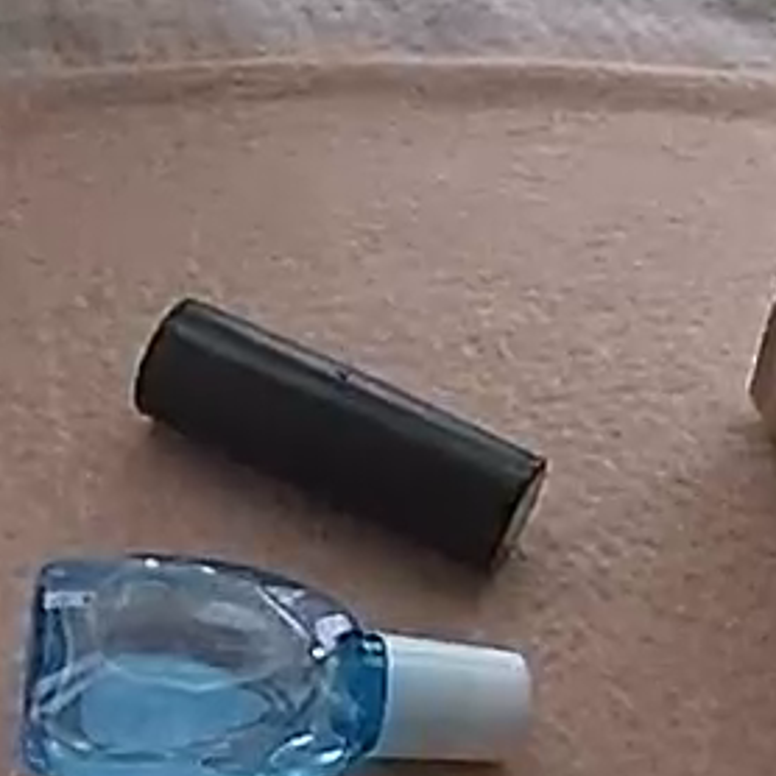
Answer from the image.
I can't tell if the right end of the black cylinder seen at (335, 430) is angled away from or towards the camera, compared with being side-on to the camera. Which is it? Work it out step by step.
Ends: right (520, 522); left (149, 342)
Axis, left to right (right, down, forward): (0.88, 0.43, -0.21)
Result: towards the camera
